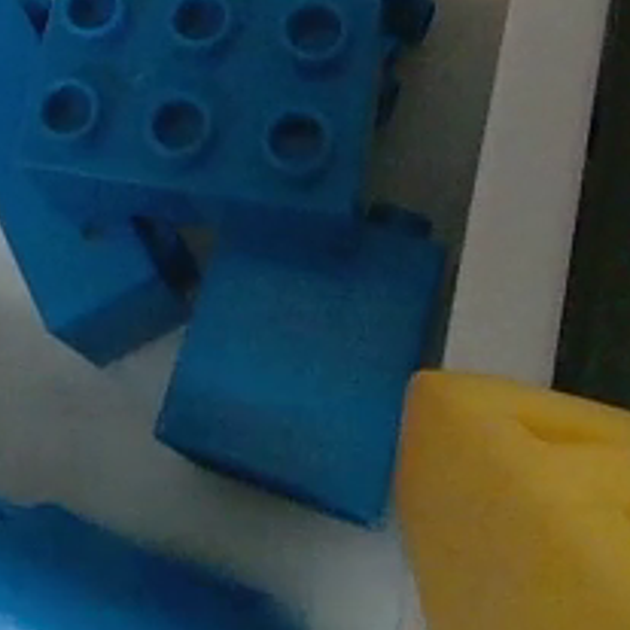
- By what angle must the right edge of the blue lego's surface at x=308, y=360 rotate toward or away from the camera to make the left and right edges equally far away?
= Turn it 4° away from the camera
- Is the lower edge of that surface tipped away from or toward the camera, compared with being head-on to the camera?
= Toward the camera
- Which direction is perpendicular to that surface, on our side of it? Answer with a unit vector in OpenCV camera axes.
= (-0.07, -0.25, -0.97)
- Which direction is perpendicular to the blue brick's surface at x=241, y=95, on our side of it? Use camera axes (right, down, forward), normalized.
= (-0.07, -0.19, -0.98)
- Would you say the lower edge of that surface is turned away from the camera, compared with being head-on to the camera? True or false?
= False
